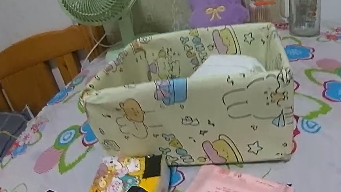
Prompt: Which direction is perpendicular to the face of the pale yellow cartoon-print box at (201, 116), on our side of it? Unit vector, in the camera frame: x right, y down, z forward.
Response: [-0.22, 0.53, -0.82]

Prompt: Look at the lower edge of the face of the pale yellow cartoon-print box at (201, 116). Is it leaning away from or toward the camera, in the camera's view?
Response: away

